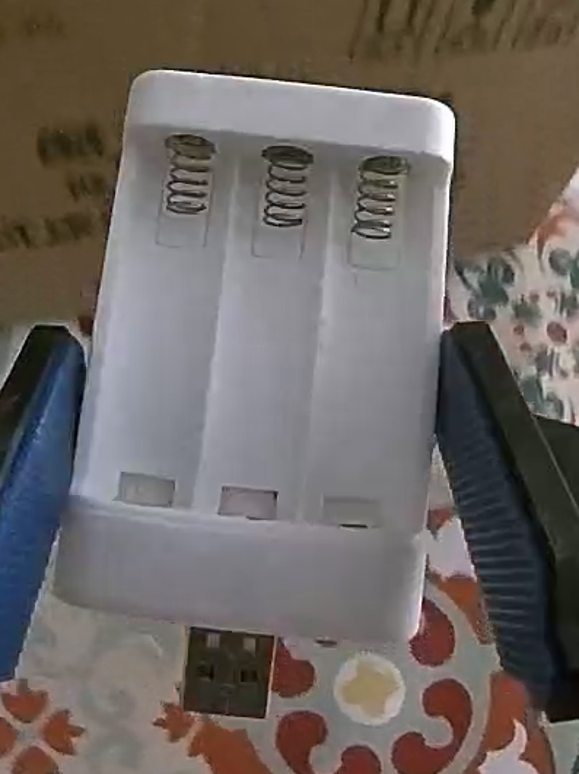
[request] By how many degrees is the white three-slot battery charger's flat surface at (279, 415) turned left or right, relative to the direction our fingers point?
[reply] 1 degree left
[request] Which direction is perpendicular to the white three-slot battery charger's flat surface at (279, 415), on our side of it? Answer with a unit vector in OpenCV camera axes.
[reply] x=0.03, y=-0.14, z=-0.99
